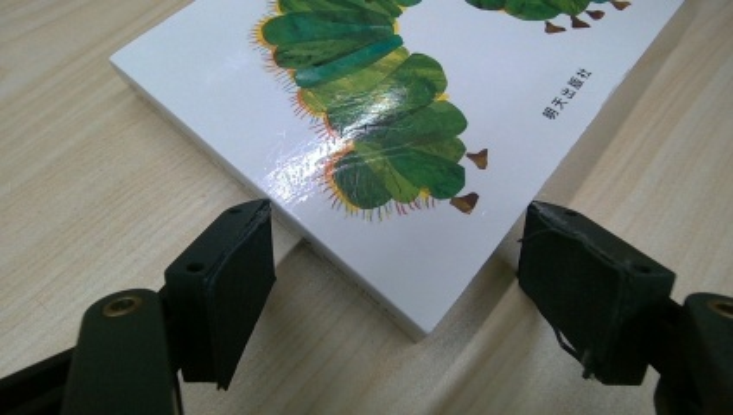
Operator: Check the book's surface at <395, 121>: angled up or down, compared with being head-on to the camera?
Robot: Up.
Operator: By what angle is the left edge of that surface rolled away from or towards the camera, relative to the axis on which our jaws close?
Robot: 2 degrees towards.
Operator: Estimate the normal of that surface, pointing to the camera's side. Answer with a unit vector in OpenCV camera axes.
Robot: (0.04, -0.40, -0.92)
